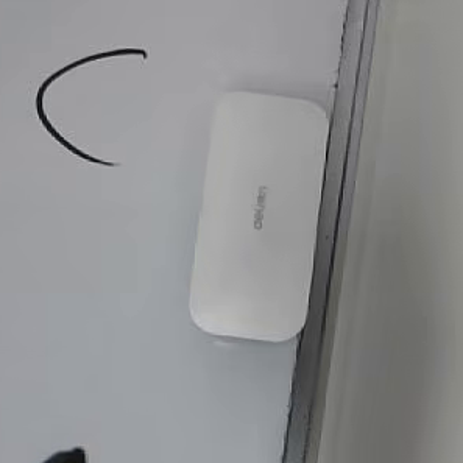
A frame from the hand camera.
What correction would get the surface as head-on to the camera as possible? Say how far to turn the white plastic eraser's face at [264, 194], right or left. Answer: Turn it right by 4°
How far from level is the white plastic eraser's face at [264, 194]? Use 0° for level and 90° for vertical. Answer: 5°
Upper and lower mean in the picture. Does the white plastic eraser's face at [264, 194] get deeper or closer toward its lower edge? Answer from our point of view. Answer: Closer
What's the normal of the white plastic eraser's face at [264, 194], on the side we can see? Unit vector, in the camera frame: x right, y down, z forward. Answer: (-0.11, -0.37, -0.92)
